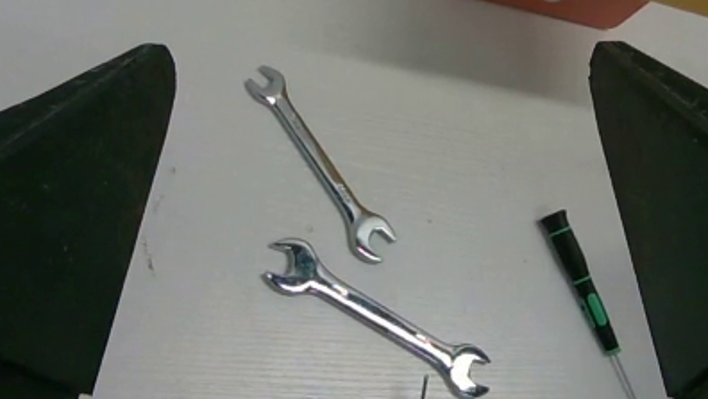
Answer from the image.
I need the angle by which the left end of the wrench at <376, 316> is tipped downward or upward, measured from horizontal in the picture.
Up by 31 degrees.
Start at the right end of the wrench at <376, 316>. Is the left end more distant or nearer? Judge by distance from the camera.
Nearer.
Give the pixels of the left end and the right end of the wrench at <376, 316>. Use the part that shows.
<267, 250> and <490, 384>
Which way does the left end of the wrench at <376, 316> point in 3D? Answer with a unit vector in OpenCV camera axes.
[-0.85, -0.51, -0.16]
